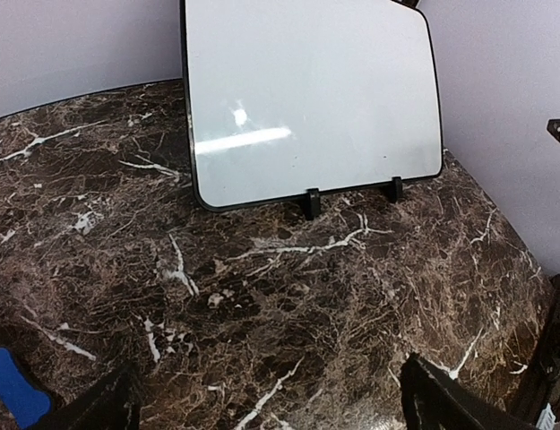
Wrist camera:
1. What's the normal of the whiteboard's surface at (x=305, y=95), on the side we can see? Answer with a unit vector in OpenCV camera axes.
x=0.46, y=0.15, z=-0.88
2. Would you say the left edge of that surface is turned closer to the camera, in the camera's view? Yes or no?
Yes.
